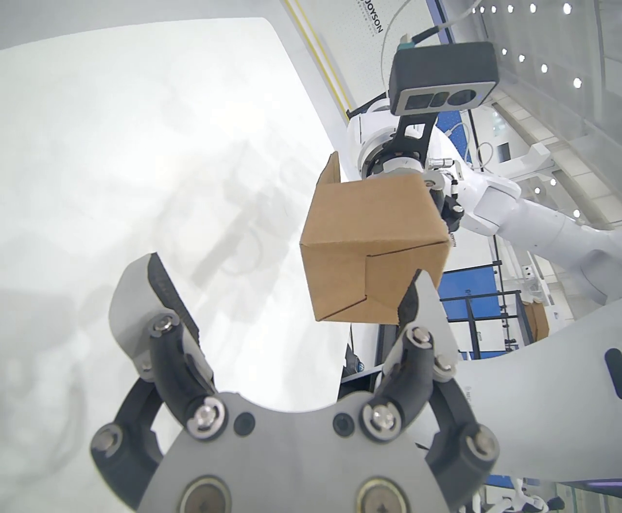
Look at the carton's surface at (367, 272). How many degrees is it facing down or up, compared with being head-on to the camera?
44° down
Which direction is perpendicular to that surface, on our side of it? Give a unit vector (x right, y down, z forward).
x=-0.19, y=0.65, z=-0.74
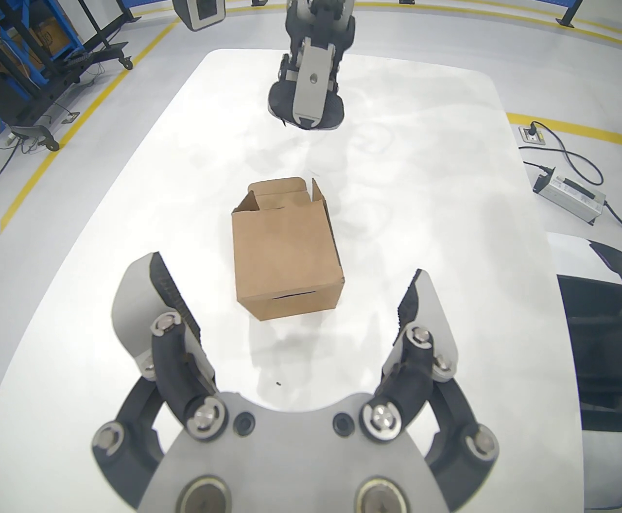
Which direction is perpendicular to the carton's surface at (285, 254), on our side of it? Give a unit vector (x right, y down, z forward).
x=0.00, y=-0.43, z=-0.90
